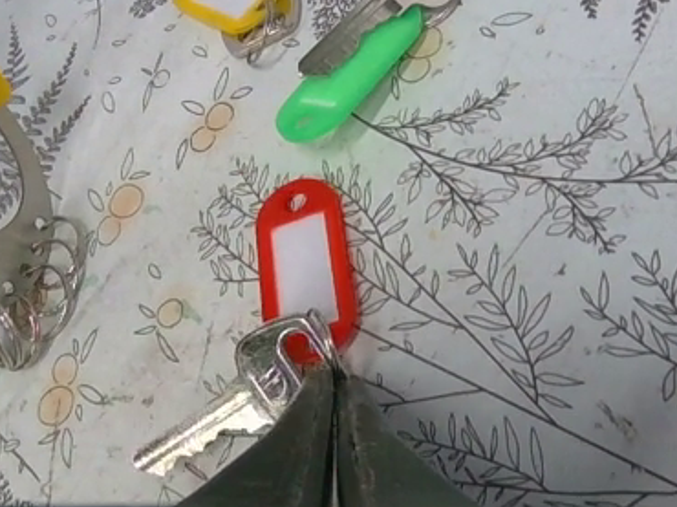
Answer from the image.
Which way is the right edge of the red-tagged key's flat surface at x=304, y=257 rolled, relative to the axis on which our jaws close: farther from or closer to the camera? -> closer to the camera
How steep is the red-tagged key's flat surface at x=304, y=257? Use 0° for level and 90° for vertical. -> 3 deg
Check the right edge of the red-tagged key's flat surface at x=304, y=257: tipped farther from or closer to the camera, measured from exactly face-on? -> closer to the camera
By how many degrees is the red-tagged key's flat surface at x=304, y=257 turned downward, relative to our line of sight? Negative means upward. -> -28
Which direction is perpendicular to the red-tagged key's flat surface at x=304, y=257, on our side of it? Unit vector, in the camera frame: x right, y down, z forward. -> (-0.40, -0.42, -0.81)
